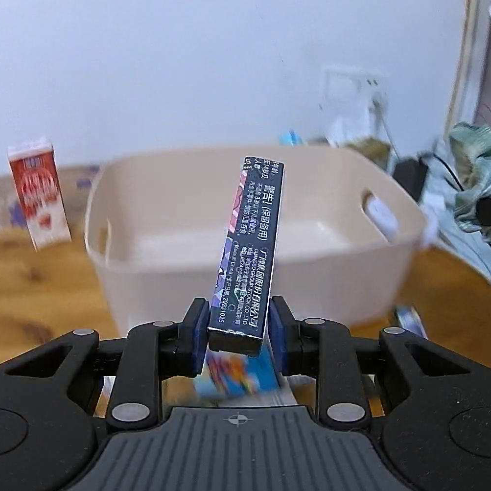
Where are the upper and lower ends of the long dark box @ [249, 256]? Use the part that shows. [265, 158] and [232, 353]
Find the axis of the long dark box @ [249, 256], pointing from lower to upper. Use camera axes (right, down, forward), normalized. (0.14, -0.76, 0.63)
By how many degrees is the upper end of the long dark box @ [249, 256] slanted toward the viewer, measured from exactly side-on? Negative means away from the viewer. -41
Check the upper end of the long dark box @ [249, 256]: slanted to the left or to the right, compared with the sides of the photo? to the right
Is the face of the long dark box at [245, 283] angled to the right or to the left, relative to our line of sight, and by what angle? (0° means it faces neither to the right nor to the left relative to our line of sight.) to the right by 11°
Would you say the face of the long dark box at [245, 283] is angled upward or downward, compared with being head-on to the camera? upward
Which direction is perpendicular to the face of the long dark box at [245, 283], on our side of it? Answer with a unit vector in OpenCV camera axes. (0.16, -0.63, -0.76)
